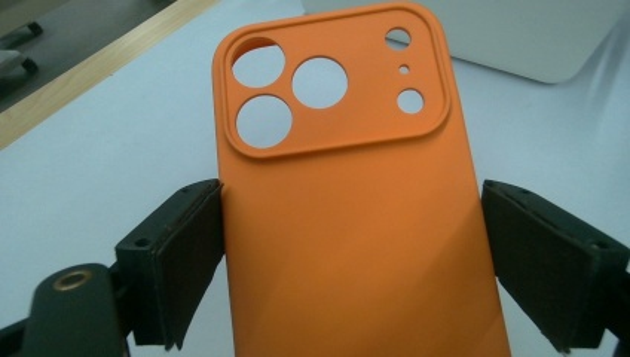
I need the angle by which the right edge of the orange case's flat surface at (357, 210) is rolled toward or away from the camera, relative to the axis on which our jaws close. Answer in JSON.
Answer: {"direction": "toward", "degrees": 4}
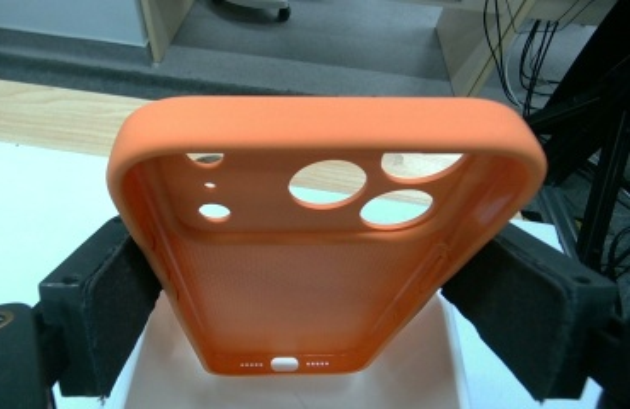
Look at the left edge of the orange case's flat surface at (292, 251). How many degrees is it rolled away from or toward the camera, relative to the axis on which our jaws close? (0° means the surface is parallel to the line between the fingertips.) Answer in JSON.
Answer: {"direction": "none", "degrees": 0}
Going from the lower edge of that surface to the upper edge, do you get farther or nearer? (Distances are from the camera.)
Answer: Nearer.
